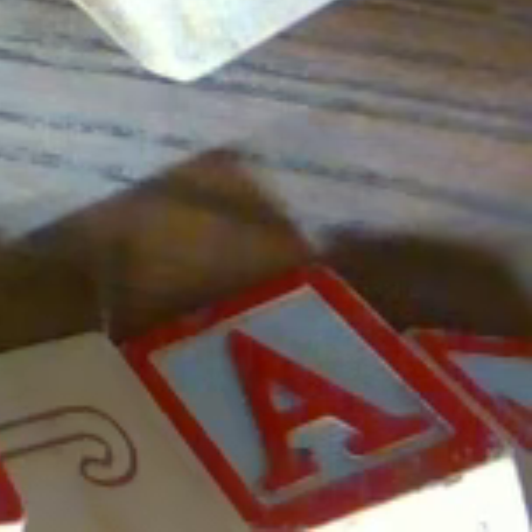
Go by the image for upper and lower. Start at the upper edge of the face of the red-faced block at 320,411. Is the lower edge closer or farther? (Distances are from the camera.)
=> closer
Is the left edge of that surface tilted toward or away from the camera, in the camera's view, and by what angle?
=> 6 degrees toward
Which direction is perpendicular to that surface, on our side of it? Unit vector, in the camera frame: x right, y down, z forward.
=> (0.07, -0.53, -0.85)
